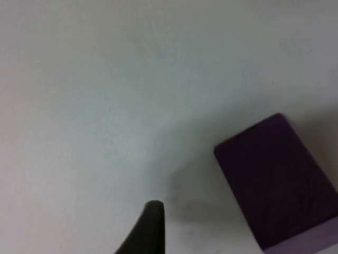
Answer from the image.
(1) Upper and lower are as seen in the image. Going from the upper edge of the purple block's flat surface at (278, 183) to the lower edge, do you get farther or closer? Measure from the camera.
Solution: Closer.
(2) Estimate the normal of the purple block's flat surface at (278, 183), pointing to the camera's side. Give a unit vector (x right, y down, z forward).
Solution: [-0.43, -0.47, -0.77]
